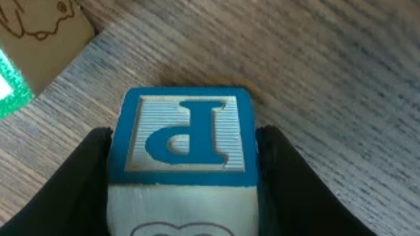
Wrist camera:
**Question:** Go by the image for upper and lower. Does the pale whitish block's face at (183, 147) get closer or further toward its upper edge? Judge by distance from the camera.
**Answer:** further

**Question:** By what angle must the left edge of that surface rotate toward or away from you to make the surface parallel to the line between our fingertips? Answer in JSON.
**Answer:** {"turn": "toward", "degrees": 1}

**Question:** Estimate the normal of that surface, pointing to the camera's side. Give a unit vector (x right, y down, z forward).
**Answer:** (0.01, -0.78, -0.63)

